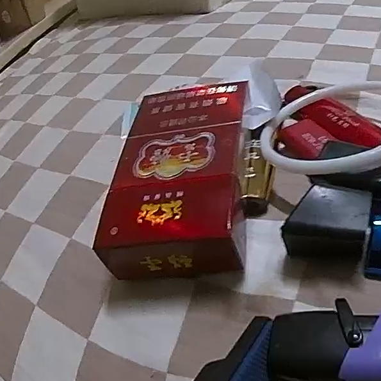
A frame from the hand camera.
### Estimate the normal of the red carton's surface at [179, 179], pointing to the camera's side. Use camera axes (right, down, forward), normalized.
x=-0.30, y=-0.65, z=-0.70

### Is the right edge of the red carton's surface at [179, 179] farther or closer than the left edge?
closer

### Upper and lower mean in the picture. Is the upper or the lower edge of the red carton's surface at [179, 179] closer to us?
the lower edge

